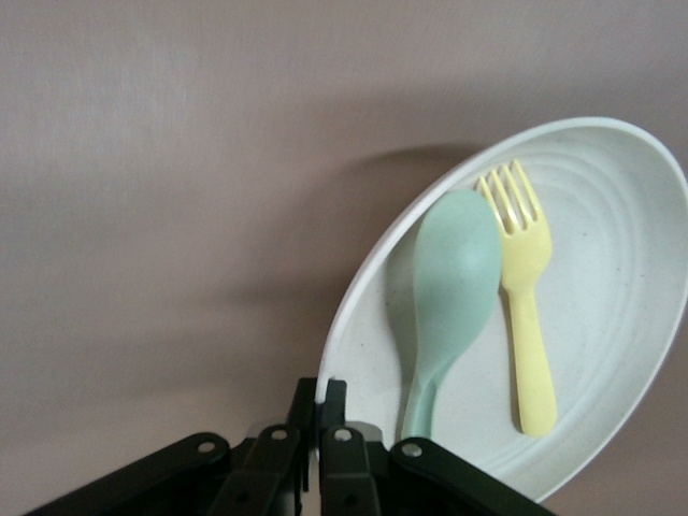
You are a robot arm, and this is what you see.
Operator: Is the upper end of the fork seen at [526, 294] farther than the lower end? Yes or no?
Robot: no
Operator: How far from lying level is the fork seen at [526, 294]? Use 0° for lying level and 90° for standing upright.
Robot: 6 degrees
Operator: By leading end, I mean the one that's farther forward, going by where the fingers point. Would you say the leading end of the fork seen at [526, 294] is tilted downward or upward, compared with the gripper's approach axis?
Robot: down
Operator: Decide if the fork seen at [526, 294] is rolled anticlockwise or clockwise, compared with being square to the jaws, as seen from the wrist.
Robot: anticlockwise
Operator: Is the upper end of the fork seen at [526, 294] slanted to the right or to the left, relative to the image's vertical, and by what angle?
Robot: 5 degrees left
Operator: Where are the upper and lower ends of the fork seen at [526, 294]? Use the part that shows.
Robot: [513, 160] and [538, 435]
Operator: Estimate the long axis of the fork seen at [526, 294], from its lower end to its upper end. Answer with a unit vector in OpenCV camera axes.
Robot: (-0.27, -0.87, -0.42)
